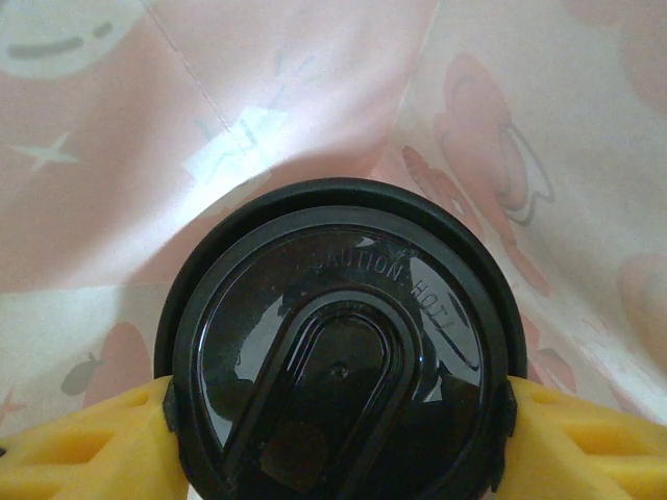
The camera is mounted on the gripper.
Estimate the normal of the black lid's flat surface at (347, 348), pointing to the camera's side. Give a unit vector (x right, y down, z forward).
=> (0.02, -0.17, -0.99)
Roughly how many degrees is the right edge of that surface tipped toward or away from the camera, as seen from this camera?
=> Away by 3°.
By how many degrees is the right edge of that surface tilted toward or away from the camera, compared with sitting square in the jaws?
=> Away by 2°.
